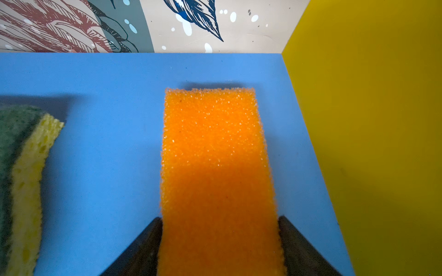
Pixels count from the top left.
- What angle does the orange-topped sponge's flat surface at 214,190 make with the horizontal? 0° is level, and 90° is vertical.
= 4 degrees
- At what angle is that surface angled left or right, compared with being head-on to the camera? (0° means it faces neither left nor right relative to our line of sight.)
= right by 3 degrees
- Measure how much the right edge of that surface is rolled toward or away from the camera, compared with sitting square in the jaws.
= away by 4 degrees
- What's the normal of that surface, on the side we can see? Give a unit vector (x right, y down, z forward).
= (0.08, -0.42, -0.91)
